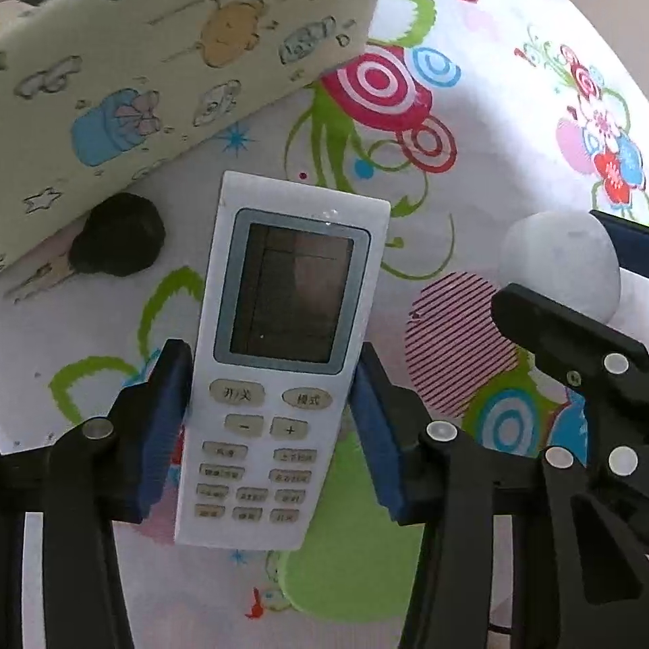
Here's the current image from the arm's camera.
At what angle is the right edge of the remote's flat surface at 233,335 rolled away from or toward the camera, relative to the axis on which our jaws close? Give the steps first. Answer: Normal (right, down, forward): (0.23, 0.28, -0.93)
Line between the fingertips: (0.99, -0.01, 0.16)
Result: Away by 4 degrees
